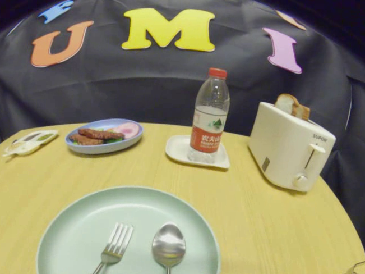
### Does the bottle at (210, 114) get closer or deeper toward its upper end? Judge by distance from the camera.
Closer

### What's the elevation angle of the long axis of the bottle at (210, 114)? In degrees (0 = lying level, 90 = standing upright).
88°

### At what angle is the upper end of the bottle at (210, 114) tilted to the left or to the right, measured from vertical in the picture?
Right by 12°

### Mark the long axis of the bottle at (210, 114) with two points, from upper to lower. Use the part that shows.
(219, 69) and (199, 162)

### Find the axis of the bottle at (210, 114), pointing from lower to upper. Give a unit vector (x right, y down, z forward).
(0.14, -0.93, -0.34)

